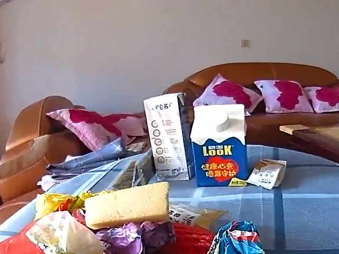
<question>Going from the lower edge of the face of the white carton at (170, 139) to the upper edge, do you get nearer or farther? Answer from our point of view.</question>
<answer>Nearer</answer>
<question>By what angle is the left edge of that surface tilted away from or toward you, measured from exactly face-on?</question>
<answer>Away by 21°</answer>
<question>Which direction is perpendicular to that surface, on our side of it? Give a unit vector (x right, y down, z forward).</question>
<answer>x=-0.34, y=0.19, z=-0.92</answer>
